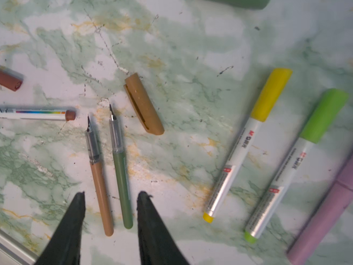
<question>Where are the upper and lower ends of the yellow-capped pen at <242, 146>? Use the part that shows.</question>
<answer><283, 67> and <204, 220></answer>
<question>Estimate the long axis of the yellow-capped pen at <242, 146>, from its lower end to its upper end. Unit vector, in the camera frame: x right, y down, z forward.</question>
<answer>(0.39, -0.88, -0.25)</answer>
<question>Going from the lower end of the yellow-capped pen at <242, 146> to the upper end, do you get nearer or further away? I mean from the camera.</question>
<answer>Nearer.</answer>
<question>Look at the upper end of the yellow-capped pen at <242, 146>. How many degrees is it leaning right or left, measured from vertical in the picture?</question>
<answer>Right by 27°.</answer>
